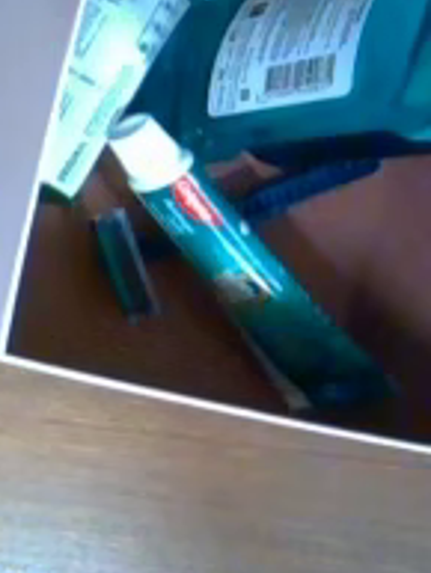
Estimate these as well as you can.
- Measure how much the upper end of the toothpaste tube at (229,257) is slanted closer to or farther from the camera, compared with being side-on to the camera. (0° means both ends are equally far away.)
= closer by 31 degrees
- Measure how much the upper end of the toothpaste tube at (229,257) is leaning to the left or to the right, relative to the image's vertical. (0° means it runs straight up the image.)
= left by 39 degrees
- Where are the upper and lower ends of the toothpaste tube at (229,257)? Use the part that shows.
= (120,122) and (352,409)
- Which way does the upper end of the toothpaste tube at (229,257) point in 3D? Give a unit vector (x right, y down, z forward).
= [-0.47, -0.72, -0.51]
